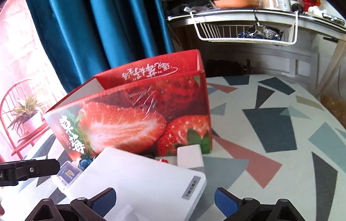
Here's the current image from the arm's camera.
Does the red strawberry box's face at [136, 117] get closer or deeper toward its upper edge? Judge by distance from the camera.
closer

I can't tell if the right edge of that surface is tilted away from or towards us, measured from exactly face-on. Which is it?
towards

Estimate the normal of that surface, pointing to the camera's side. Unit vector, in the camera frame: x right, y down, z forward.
[-0.13, 0.47, -0.87]

